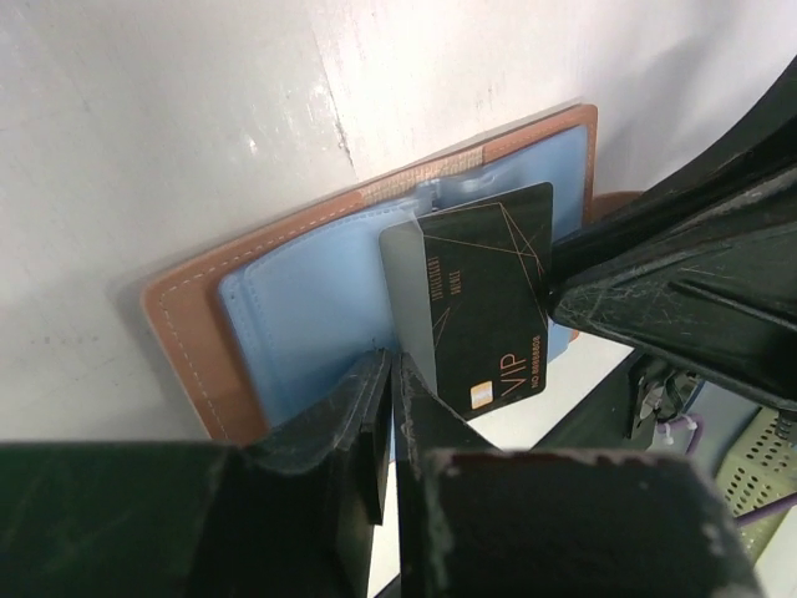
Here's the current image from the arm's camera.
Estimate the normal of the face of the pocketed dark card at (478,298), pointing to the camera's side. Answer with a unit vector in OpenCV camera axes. [0.39, 0.44, -0.81]
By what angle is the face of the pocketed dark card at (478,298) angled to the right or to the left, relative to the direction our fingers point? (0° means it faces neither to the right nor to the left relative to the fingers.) 26° right
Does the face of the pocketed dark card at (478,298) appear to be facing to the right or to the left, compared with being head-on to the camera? right
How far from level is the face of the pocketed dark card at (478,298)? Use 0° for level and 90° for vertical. 15°
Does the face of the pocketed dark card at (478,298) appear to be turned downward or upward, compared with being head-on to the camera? down
